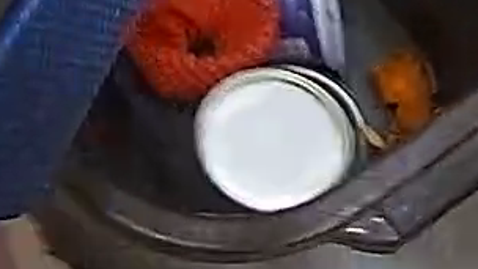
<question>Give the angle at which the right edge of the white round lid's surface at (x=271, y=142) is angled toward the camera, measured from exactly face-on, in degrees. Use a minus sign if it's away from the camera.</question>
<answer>3</answer>
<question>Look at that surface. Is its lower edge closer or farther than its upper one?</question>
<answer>closer</answer>
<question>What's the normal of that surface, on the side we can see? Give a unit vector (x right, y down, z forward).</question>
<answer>x=-0.08, y=-0.16, z=-0.98</answer>
